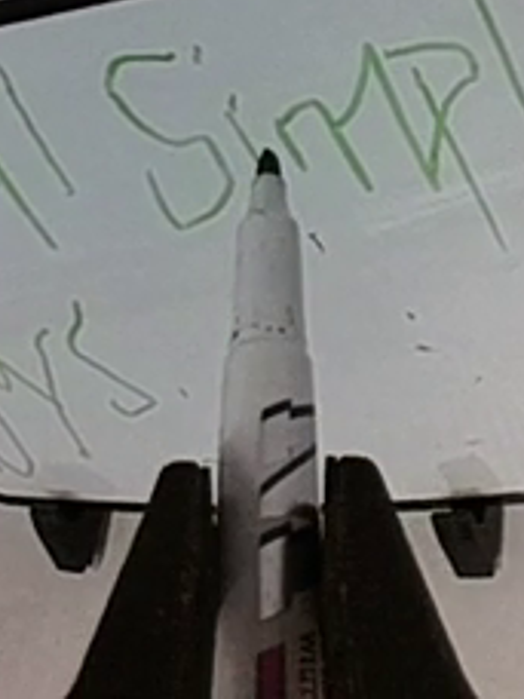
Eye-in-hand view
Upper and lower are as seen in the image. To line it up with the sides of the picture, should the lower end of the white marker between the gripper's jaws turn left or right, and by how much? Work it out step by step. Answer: Ends: lower (268,698); upper (274,151)
Result: turn it 1° right
